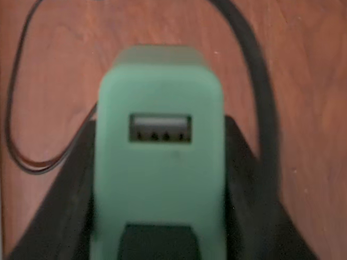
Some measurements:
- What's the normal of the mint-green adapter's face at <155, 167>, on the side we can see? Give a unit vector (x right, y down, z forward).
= x=-0.02, y=0.33, z=-0.95
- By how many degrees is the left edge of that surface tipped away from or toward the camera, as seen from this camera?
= away from the camera by 4°
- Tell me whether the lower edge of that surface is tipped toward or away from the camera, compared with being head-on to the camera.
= away from the camera
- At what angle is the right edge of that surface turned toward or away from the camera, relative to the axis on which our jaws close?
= toward the camera by 2°
